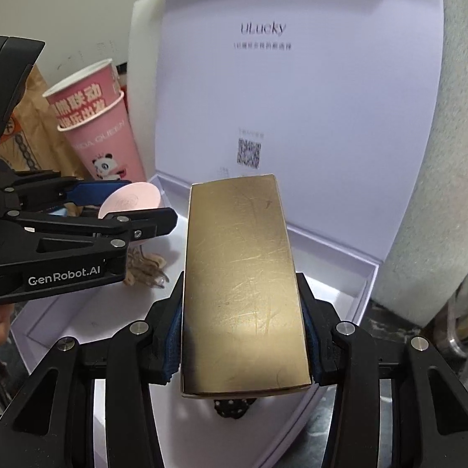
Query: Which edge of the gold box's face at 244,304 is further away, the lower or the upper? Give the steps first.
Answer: Normal (right, down, forward): (-0.17, -0.58, -0.80)
Result: Upper
